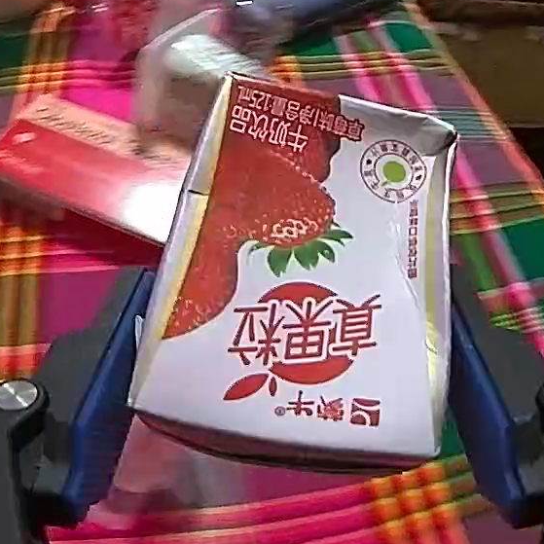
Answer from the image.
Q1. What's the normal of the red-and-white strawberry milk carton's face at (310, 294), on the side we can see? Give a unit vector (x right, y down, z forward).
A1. [0.07, -0.40, -0.92]

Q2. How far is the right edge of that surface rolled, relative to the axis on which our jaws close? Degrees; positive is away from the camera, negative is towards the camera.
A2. 5

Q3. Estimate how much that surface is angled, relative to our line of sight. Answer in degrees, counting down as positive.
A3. -21

